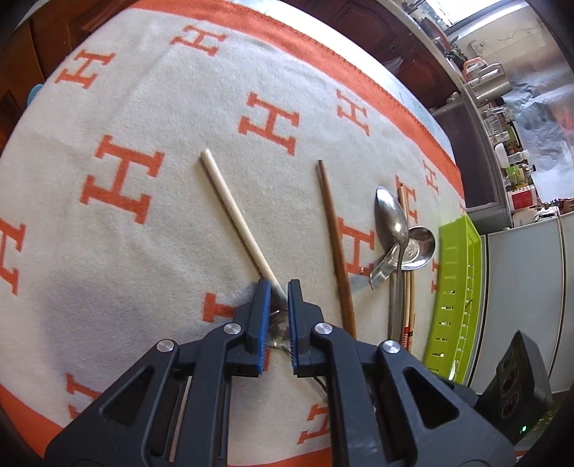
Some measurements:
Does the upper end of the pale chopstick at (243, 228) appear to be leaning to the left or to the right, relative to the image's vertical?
Left.

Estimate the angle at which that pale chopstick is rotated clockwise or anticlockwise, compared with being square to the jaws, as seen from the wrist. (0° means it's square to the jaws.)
29 deg anticlockwise.

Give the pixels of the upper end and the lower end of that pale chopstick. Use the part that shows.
(203, 150) and (286, 304)

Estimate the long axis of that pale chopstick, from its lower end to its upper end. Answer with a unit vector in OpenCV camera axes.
(-0.47, -0.88, -0.09)

